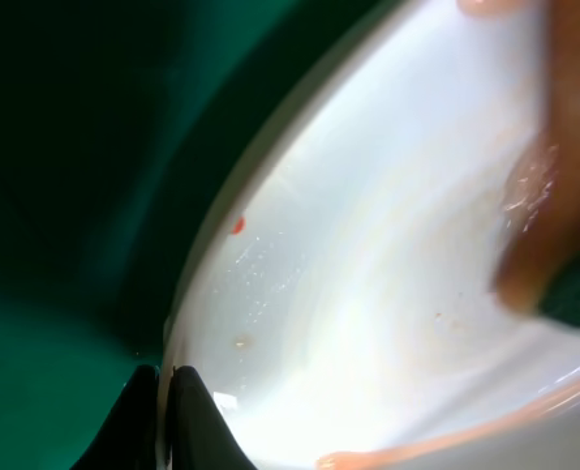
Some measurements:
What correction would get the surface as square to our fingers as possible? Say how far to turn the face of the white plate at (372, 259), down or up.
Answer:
0°
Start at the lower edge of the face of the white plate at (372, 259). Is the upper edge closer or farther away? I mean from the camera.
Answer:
Closer
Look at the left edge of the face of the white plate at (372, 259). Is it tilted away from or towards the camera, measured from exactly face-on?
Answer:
Towards
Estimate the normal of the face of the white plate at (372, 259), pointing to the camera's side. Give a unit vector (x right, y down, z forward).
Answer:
[0.48, 0.43, -0.77]
